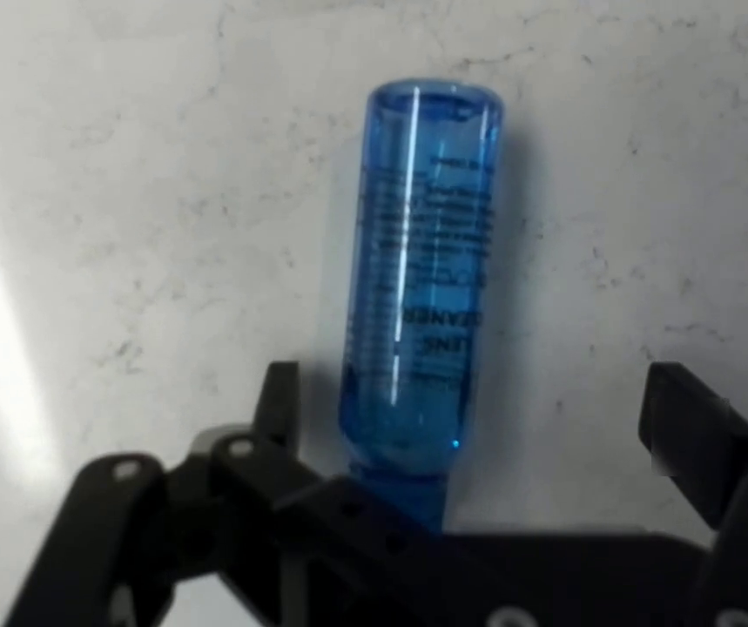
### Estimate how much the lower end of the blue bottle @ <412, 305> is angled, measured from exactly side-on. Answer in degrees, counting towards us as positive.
-3

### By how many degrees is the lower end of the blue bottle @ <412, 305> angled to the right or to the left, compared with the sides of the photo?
5° left

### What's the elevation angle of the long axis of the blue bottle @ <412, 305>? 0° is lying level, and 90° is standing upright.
0°

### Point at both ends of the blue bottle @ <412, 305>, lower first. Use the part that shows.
<393, 525> and <431, 80>

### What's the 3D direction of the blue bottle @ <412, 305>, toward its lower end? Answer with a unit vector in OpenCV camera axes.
(-0.08, 0.99, 0.06)

